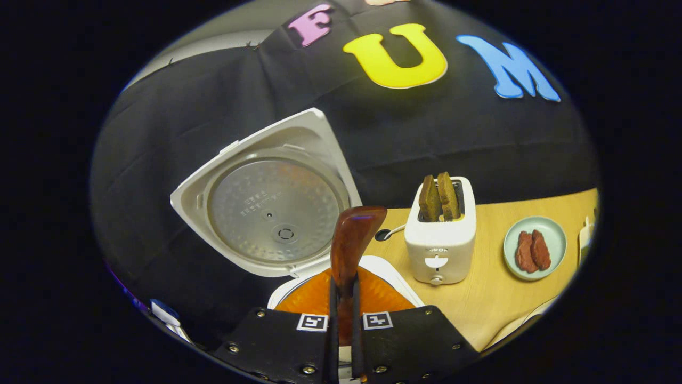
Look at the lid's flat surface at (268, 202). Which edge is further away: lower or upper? Lower.
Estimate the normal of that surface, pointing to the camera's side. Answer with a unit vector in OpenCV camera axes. (0.26, 0.42, -0.87)
